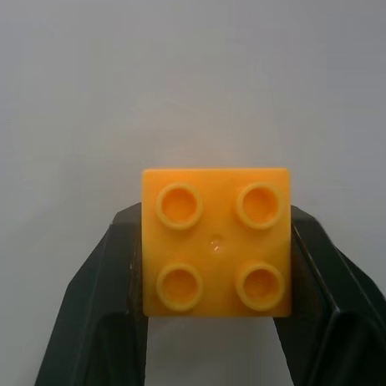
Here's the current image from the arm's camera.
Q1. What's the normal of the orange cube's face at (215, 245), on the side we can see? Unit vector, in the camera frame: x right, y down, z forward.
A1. x=0.03, y=-0.02, z=-1.00

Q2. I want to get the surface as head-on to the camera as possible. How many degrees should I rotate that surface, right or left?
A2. Turn it left by 6°.

